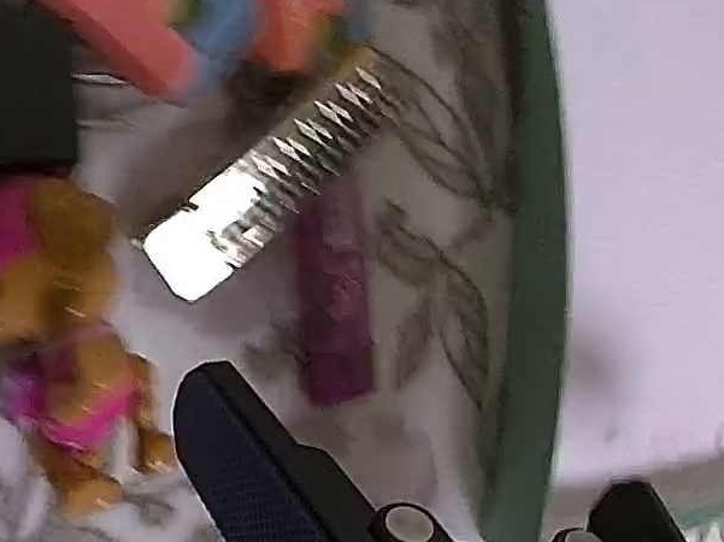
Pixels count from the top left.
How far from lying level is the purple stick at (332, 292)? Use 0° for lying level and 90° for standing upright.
1 degree.
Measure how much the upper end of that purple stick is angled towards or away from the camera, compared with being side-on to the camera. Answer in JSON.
{"direction": "towards", "degrees": 1}
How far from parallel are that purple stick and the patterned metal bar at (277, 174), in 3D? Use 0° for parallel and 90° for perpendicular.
54 degrees.
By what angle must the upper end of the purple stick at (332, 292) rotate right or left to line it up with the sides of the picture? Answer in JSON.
{"turn": "right", "degrees": 4}
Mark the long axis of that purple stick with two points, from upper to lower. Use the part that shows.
(321, 179) and (336, 406)
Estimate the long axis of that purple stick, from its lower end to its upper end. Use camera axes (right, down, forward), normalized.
(-0.11, -0.99, 0.01)
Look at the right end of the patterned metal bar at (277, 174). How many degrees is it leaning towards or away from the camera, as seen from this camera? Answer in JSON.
{"direction": "away", "degrees": 10}
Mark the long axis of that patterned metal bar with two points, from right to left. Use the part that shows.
(385, 61) and (161, 281)
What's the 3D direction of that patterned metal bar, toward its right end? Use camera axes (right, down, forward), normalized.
(0.73, -0.66, 0.18)
